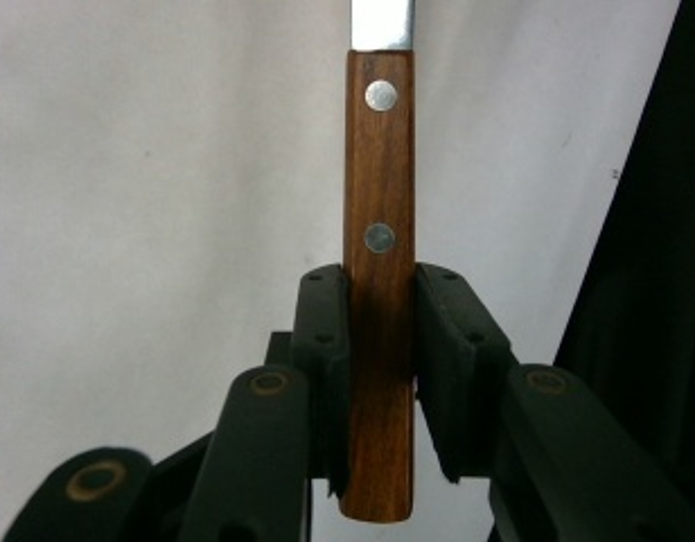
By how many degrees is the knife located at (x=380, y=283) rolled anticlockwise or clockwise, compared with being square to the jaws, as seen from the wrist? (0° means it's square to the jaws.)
Anticlockwise by 2°
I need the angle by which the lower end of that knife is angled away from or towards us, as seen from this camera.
Away from us by 10°
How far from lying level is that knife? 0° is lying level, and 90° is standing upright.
5°
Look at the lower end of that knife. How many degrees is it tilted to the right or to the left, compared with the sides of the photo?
To the right by 1°
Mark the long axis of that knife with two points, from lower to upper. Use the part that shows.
(x=386, y=522) and (x=374, y=49)
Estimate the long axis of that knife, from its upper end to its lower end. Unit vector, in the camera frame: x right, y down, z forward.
[0.03, 0.99, 0.11]
